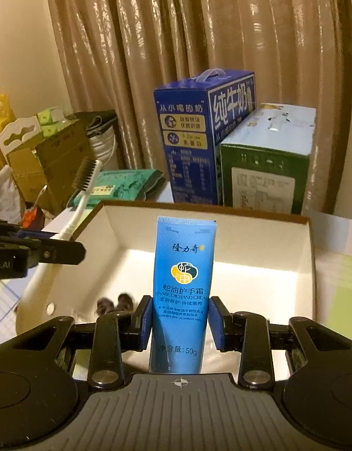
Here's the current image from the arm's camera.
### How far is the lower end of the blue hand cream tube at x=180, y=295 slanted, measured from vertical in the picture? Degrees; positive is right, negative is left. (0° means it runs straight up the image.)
-3

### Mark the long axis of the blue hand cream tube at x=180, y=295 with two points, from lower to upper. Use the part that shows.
x=177, y=373 and x=184, y=217

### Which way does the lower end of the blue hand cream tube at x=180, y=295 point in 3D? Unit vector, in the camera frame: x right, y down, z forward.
(-0.05, 0.97, -0.24)

